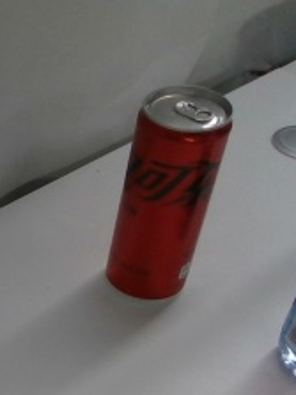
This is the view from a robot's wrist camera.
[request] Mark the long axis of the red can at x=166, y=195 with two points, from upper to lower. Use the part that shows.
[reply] x=194, y=86 and x=139, y=297
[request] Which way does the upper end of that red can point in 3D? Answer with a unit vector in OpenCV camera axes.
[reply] (0.16, -0.82, -0.55)
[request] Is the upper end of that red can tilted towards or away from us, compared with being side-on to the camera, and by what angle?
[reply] Towards us by 34 degrees.
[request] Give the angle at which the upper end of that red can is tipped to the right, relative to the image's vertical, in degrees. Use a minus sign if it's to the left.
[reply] 15
